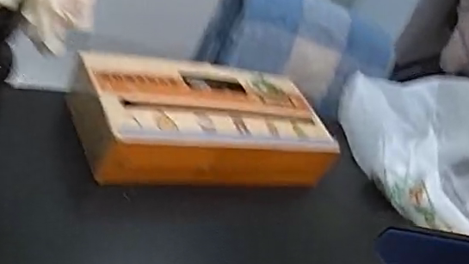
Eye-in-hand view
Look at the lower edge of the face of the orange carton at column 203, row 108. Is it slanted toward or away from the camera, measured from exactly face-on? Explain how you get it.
Normal (right, down, forward): x=0.47, y=-0.70, z=-0.53
Result: toward
